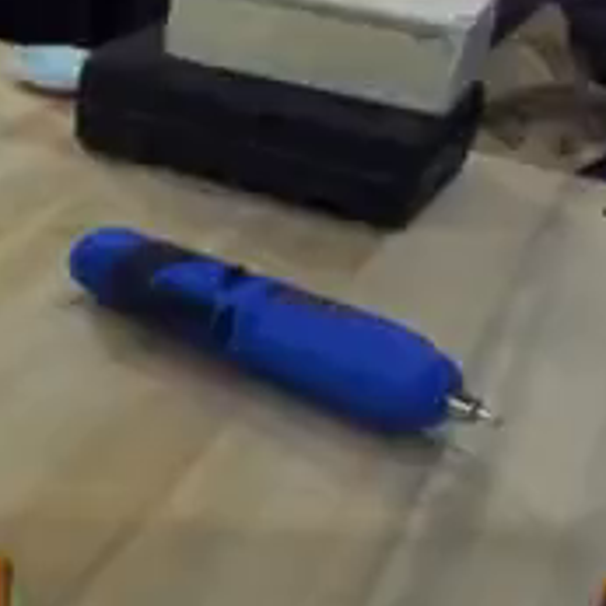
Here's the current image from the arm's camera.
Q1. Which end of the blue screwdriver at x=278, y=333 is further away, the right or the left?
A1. Left.

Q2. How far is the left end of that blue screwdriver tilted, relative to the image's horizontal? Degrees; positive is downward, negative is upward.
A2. -22

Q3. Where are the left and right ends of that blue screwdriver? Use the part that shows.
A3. x=71, y=250 and x=494, y=420

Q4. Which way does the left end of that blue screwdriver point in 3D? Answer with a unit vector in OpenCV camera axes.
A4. x=-0.83, y=-0.34, z=0.44

